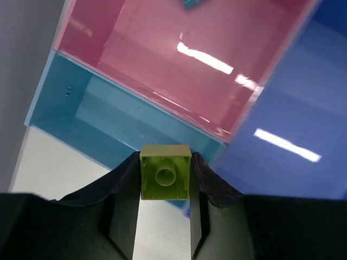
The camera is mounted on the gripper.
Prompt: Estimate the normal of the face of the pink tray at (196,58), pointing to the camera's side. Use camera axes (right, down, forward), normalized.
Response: [-0.13, 0.16, -0.98]

